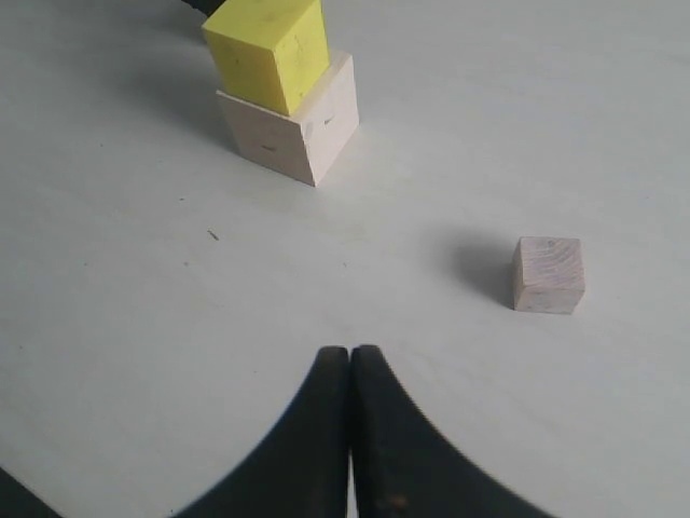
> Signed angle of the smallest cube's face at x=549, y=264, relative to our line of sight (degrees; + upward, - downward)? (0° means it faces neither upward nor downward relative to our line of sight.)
29
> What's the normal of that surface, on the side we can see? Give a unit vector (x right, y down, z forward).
(-0.10, -0.48, -0.87)
